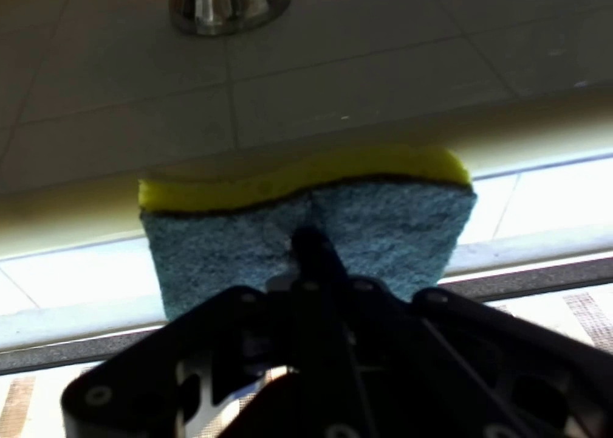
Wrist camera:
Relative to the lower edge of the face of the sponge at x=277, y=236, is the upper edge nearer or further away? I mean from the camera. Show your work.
Normal (right, down, forward): [0.19, 0.61, -0.77]
Result: nearer
